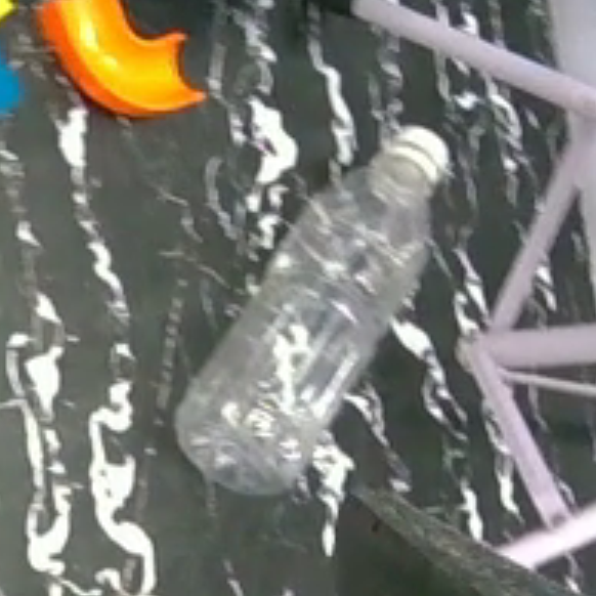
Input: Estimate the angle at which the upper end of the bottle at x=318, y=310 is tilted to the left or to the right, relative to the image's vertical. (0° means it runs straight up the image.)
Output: 31° to the right.
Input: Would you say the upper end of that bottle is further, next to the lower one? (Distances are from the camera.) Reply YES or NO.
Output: YES
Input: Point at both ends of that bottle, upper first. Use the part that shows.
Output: x=425, y=129 and x=215, y=483
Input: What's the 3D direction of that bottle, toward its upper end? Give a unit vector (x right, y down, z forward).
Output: [0.41, -0.70, 0.58]
